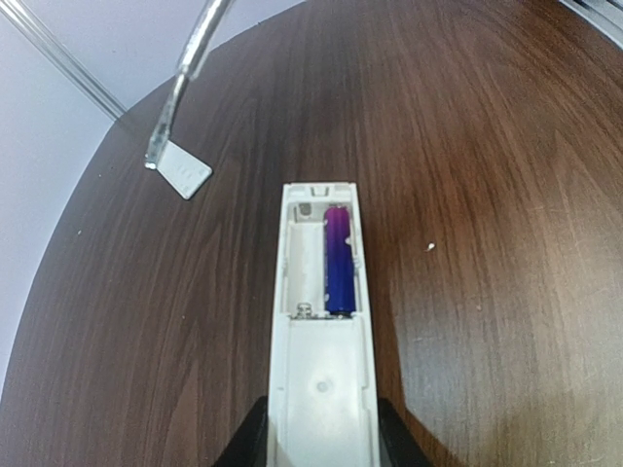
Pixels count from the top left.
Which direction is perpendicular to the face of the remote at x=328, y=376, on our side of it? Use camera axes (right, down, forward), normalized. [-0.06, -0.66, -0.75]
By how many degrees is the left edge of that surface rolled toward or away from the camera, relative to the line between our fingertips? Away from the camera by 2 degrees.
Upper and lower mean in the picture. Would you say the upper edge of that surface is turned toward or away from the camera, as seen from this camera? Away from the camera.
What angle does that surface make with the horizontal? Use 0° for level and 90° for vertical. 25 degrees.
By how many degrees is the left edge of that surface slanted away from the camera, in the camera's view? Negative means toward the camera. 1
